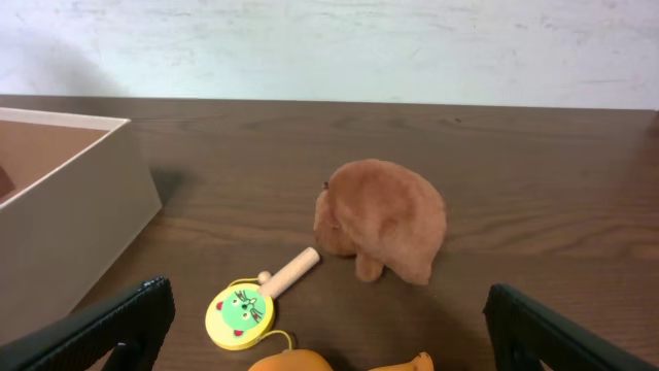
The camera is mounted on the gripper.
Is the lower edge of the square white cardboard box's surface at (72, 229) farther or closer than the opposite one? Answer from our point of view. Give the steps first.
Normal (right, down, forward): [0.99, 0.13, -0.11]
Result: farther
